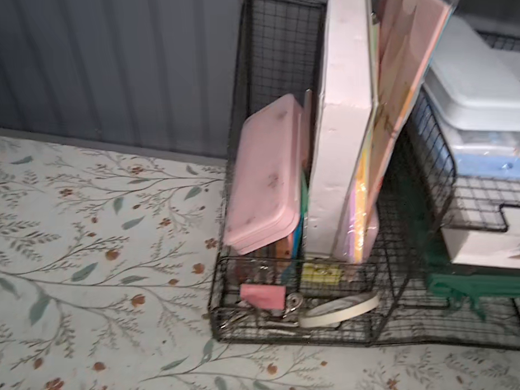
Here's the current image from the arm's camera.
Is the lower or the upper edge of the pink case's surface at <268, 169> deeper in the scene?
upper
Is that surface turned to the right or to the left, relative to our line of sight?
left
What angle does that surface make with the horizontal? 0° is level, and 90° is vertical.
39°
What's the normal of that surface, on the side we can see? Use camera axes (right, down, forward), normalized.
[-0.60, -0.57, -0.57]
